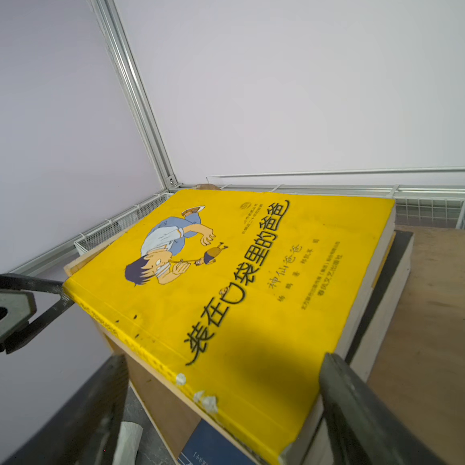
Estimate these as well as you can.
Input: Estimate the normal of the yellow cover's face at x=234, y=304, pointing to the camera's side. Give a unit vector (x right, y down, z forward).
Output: (-0.30, -0.78, -0.55)
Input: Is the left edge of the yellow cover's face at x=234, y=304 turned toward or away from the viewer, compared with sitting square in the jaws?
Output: away from the viewer
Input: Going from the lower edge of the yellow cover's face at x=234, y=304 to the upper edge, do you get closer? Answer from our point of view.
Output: no
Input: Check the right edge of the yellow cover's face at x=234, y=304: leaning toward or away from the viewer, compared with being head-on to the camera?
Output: toward the viewer
